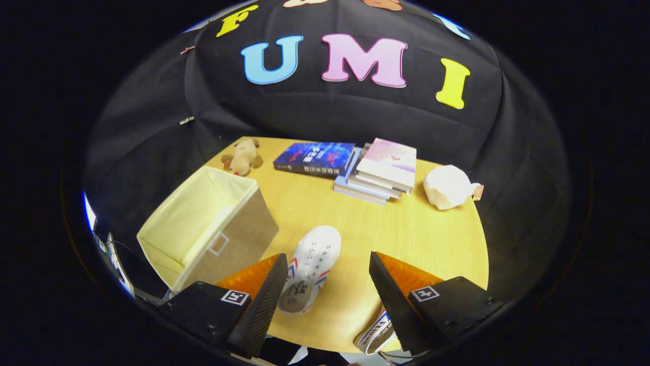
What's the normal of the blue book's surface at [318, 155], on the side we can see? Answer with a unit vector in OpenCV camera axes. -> [-0.14, -0.77, -0.62]
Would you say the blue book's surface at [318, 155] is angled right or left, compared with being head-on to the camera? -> Left.
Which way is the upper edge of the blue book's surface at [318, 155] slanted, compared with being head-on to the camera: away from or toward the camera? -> Away.
